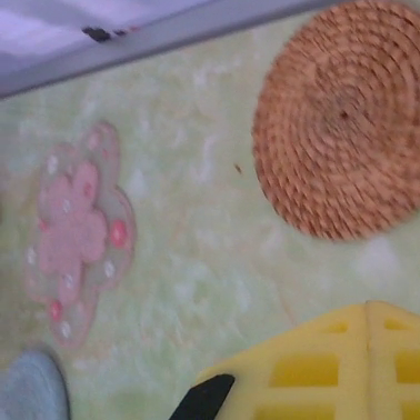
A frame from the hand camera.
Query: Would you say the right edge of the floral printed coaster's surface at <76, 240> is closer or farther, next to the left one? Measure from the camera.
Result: closer
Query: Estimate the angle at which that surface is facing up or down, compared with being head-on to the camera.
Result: up by 4 degrees
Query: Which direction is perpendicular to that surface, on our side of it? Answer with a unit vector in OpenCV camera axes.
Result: [-0.78, -0.05, -0.62]
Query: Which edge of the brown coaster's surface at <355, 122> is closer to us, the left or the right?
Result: the right edge
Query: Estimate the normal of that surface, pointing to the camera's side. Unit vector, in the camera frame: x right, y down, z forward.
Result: [-0.78, -0.05, -0.62]
